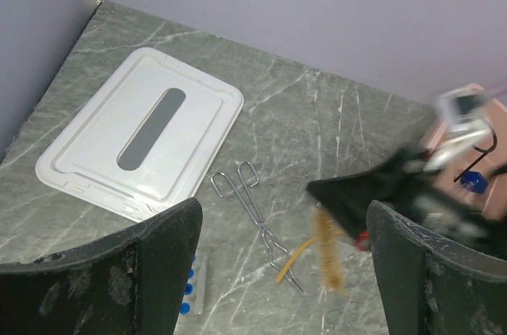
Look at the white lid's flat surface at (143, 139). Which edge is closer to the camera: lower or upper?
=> Lower
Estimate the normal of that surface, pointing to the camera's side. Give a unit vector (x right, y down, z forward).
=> x=0.16, y=-0.38, z=-0.91
